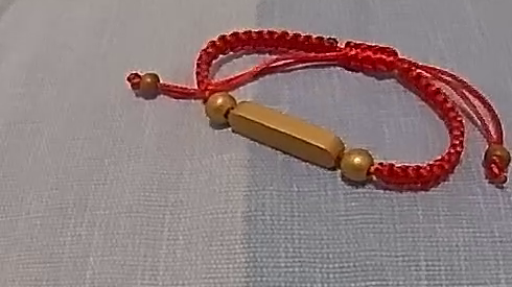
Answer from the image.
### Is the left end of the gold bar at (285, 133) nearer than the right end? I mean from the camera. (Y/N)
N

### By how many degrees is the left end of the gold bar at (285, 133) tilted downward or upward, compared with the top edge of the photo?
up by 21°

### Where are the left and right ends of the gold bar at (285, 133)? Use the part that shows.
(229, 111) and (341, 155)

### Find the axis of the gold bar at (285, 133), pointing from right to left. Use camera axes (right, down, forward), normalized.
[-0.83, -0.34, 0.44]

